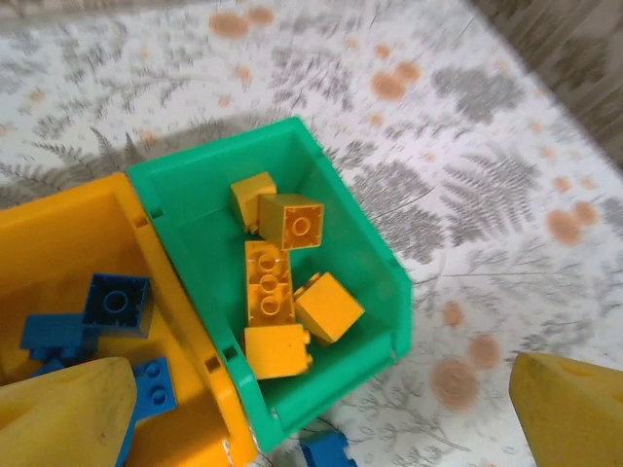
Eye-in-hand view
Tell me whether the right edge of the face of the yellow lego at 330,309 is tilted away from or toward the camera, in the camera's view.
Away from the camera
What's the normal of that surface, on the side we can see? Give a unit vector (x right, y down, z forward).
x=0.22, y=-0.40, z=-0.89
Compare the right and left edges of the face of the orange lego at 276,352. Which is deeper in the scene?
The right edge
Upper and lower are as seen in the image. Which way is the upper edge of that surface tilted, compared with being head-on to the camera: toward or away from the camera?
Away from the camera
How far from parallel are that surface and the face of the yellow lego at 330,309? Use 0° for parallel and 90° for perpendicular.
2 deg
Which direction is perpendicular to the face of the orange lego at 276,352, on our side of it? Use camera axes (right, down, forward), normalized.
x=0.25, y=-0.42, z=-0.87
